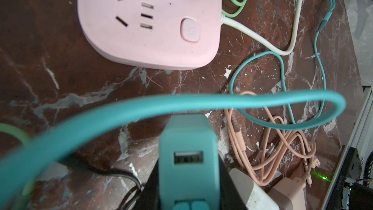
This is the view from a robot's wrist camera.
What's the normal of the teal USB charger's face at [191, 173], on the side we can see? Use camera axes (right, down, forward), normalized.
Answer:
x=0.02, y=0.09, z=-1.00
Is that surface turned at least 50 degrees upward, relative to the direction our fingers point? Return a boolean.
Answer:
false
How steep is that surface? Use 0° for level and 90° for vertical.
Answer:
26 degrees
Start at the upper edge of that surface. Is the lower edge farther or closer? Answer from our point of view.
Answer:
farther
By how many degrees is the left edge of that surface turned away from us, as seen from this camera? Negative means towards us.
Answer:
-3
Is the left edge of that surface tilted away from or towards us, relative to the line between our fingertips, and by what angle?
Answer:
towards us by 2 degrees
